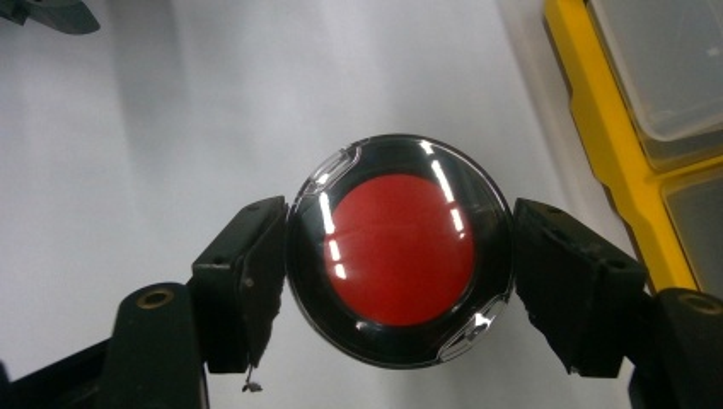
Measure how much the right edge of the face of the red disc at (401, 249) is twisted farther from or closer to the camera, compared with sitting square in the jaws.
2 deg closer to the camera.
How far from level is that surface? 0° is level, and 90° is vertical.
5 deg.
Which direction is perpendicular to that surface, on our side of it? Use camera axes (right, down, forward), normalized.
[-0.03, -0.13, -0.99]
